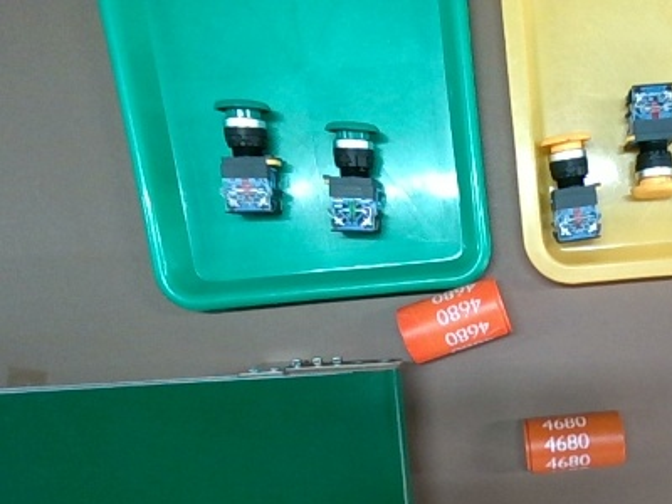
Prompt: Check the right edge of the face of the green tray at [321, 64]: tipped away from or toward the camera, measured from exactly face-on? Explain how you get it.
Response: Normal (right, down, forward): x=-0.23, y=-0.01, z=-0.97
Result: Toward the camera

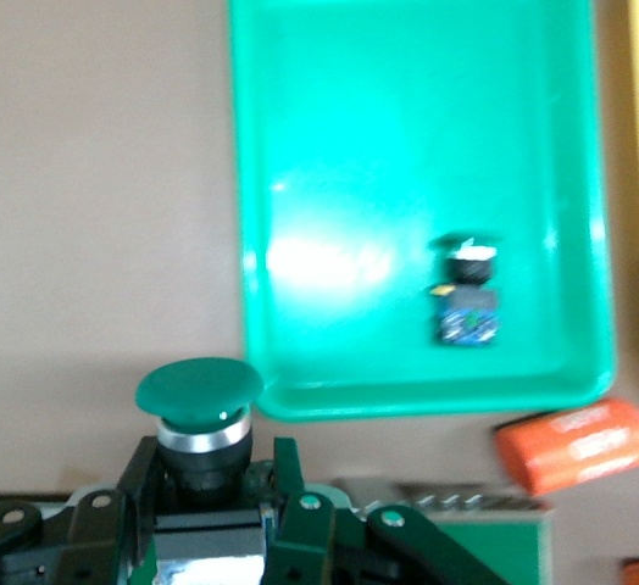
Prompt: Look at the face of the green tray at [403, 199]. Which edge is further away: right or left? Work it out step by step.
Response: Normal (right, down, forward): x=0.14, y=-0.03, z=-0.99
Result: The right edge

